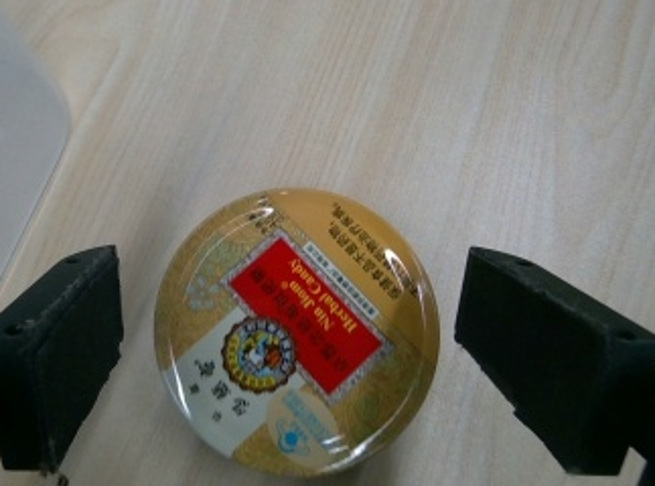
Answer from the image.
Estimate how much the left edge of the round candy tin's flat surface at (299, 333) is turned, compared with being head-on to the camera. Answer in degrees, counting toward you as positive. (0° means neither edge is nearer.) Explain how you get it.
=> Normal (right, down, forward): (0.11, -0.22, -0.97)
Result: 3
